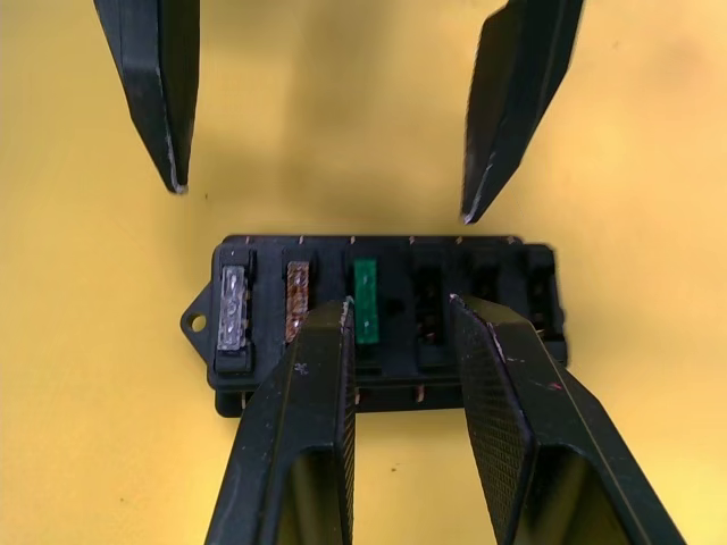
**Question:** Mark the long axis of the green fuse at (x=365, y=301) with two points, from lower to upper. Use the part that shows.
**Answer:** (x=367, y=343) and (x=364, y=259)

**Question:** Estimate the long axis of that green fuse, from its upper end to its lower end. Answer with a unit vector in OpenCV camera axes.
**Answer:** (0.04, 0.96, -0.26)

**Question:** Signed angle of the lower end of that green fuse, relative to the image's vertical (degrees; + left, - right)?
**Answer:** -2

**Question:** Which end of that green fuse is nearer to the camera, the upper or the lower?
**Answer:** lower

